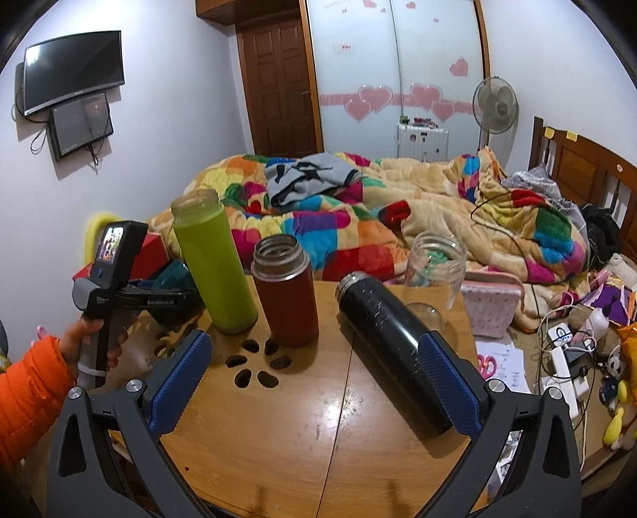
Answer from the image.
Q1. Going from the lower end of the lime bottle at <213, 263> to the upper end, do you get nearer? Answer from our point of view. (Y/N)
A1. Y

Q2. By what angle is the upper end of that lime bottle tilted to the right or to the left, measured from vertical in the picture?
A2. 21 degrees to the left

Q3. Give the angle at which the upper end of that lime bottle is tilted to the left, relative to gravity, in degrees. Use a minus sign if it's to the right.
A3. 0

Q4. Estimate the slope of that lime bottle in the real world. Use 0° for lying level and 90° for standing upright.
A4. 88 degrees

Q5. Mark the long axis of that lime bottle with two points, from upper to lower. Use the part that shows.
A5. <189, 191> and <243, 332>

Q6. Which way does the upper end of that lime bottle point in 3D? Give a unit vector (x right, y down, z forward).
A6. [-0.10, -0.83, -0.55]

